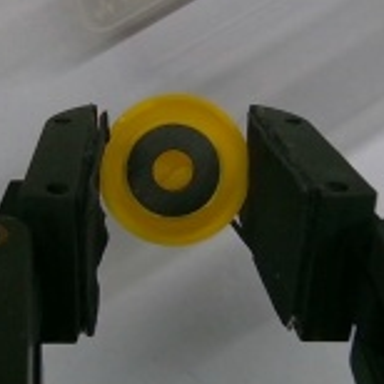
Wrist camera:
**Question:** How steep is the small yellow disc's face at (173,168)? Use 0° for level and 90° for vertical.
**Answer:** 22 degrees

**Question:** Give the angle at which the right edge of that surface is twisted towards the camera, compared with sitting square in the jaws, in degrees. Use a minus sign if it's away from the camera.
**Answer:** 5

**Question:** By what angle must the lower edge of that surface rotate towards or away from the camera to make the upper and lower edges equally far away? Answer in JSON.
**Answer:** {"turn": "towards", "degrees": 4}

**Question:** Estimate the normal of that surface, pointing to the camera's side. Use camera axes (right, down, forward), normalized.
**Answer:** (0.01, 0.11, -0.99)

